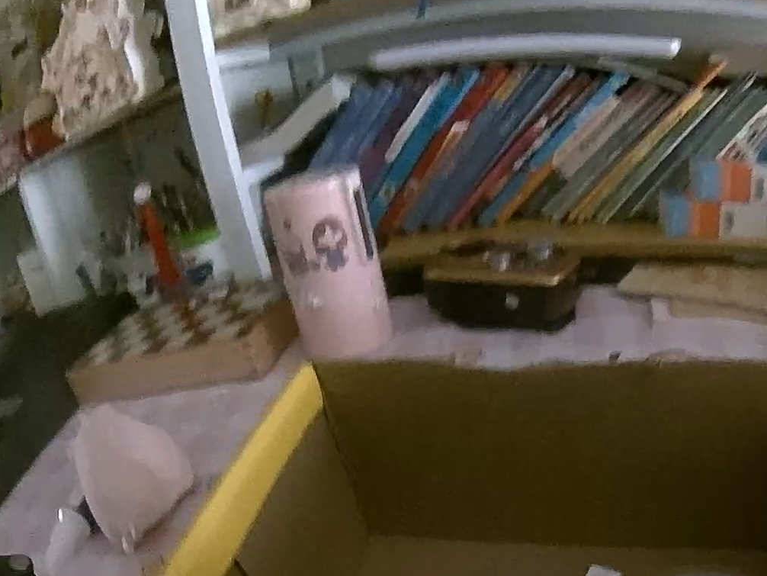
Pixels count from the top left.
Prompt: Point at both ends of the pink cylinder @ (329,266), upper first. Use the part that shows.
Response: (305,171) and (356,360)

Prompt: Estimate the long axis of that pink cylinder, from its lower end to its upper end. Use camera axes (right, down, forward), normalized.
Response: x=-0.24, y=-0.91, z=-0.33

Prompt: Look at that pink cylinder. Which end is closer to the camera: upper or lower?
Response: upper

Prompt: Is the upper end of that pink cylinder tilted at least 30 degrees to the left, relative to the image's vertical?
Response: no

